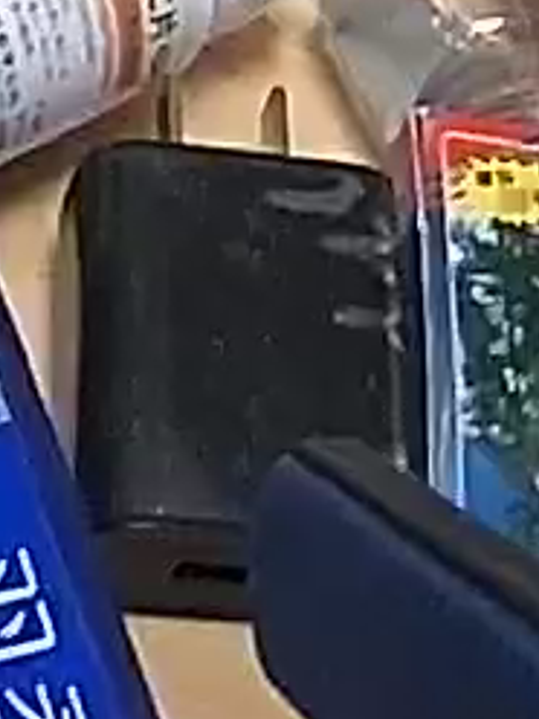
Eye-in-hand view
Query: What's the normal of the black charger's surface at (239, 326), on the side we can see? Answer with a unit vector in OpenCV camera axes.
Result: (0.26, -0.47, -0.84)
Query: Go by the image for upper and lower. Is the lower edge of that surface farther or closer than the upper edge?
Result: Closer.
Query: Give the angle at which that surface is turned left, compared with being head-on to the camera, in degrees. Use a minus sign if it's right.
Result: -17
